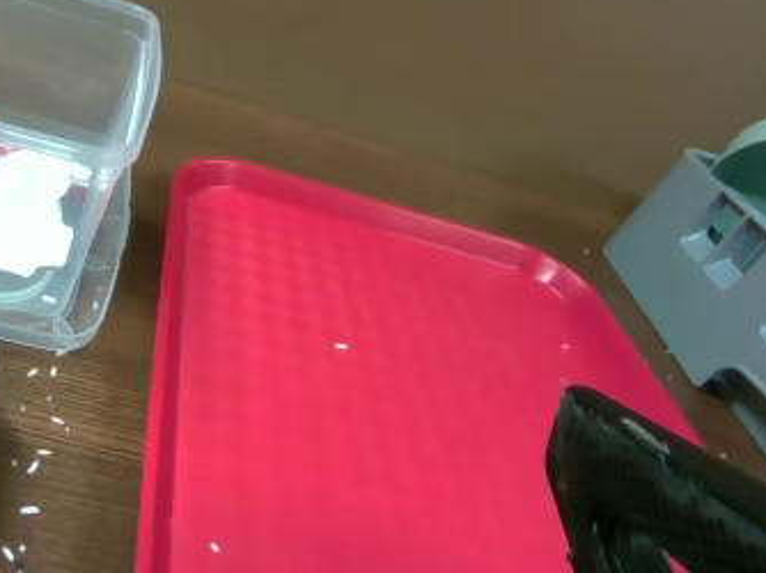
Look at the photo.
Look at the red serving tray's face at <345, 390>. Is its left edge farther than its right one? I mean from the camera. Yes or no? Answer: no
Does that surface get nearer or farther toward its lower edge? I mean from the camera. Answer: nearer
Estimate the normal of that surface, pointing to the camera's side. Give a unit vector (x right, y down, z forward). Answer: [0.42, -0.74, -0.53]
